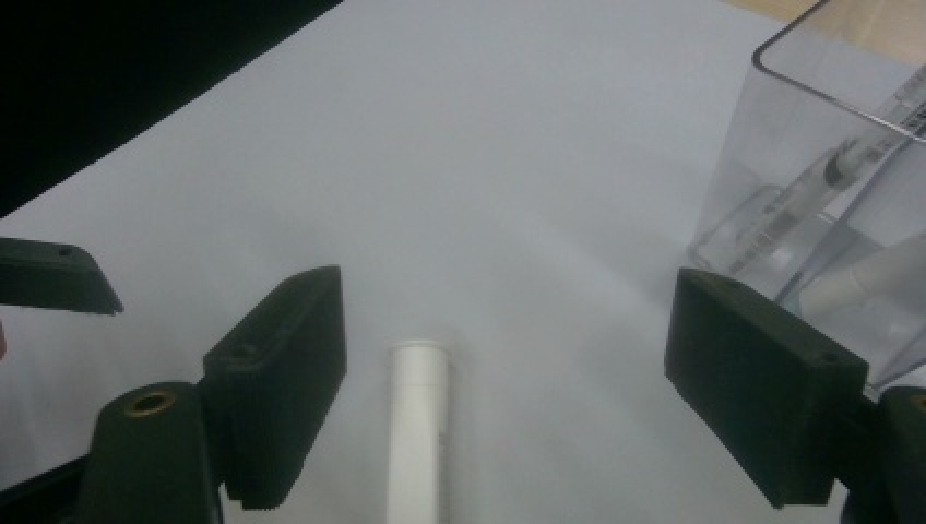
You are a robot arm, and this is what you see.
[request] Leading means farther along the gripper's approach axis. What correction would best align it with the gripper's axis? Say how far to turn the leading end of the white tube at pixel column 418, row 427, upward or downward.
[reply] Turn it downward by 43°.
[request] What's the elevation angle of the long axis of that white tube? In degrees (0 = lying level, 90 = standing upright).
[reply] 2°.
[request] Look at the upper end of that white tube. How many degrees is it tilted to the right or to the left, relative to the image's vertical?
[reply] To the right by 1°.
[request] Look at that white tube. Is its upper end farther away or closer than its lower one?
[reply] Farther away.
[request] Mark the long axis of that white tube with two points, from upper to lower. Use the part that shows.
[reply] column 419, row 341 and column 417, row 523
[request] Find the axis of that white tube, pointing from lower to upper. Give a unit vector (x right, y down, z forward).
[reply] x=-0.03, y=-0.87, z=0.48
